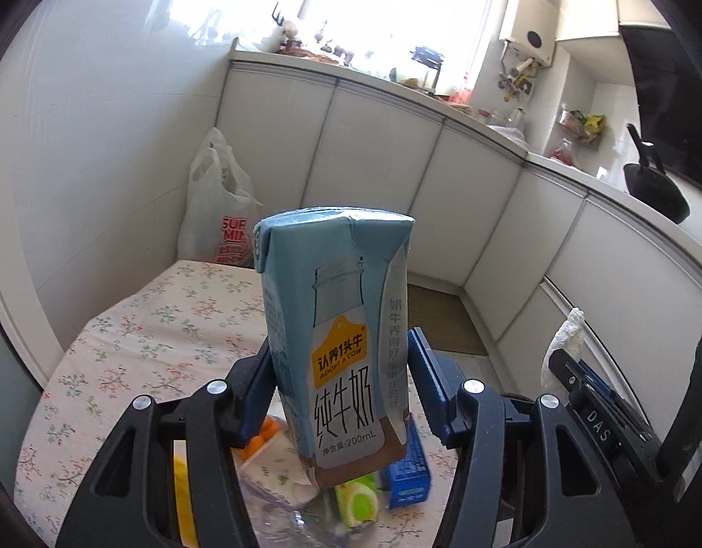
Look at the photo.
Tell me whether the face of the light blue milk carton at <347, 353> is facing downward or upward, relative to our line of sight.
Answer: Down.
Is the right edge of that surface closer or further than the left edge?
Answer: Further.
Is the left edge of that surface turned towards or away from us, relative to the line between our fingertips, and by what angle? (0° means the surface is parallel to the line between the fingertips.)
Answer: 27° towards.
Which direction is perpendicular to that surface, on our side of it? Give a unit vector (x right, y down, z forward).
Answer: x=0.49, y=0.10, z=-0.87
